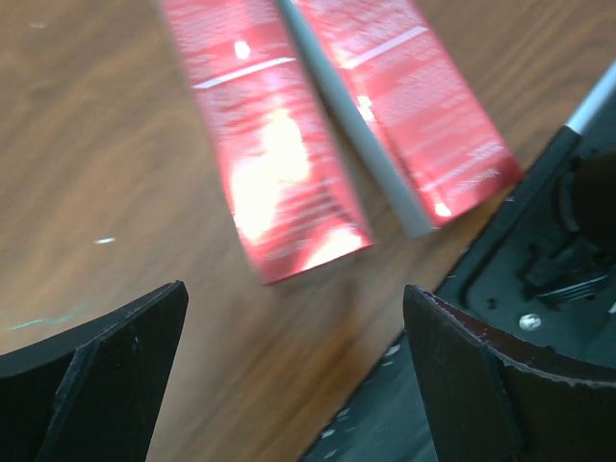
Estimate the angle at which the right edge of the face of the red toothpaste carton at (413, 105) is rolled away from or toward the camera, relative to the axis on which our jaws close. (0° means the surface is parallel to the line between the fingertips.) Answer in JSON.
{"direction": "away", "degrees": 1}
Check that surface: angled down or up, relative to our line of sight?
Up
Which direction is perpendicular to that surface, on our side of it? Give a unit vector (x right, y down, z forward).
[0.01, -0.12, -0.99]
